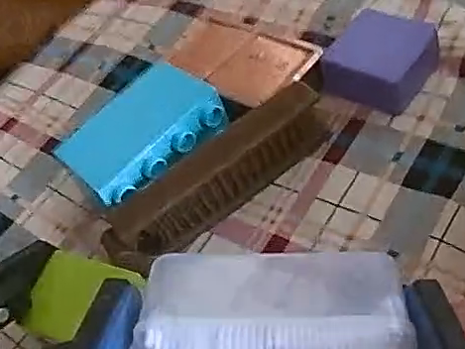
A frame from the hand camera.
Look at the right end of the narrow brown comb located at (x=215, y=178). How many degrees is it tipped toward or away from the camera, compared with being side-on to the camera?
Away by 9°.
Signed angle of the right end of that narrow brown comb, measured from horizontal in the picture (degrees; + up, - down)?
36
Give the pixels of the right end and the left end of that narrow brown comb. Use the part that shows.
(x=323, y=101) and (x=108, y=256)
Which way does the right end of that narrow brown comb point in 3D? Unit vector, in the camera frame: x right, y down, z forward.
[0.80, -0.58, 0.17]
